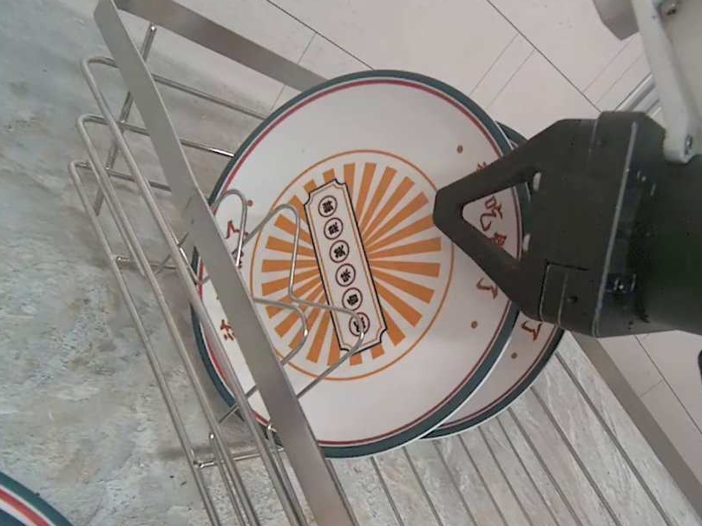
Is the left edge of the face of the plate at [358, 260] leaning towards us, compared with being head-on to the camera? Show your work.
Normal (right, down, forward): [-0.42, -0.29, -0.86]
Result: No.
